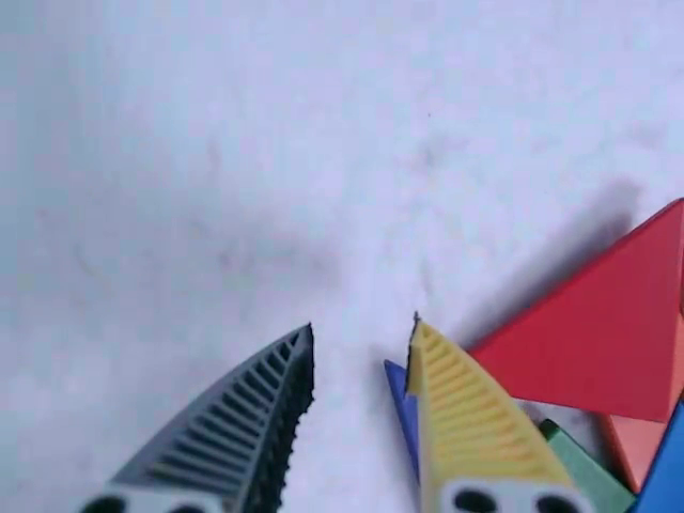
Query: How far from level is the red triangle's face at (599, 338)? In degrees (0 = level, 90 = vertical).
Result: 8°
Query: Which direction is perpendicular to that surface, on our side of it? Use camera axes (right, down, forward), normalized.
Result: (-0.07, 0.05, -1.00)
